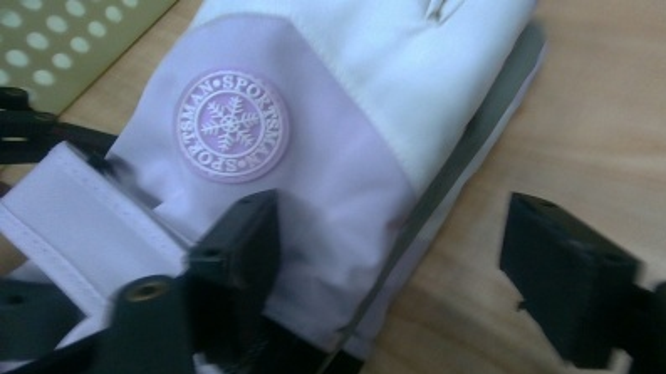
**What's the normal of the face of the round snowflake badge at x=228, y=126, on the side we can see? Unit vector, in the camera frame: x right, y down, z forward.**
[-0.12, -0.04, -0.99]

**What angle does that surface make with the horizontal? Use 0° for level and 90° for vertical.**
29°

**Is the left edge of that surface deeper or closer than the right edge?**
deeper

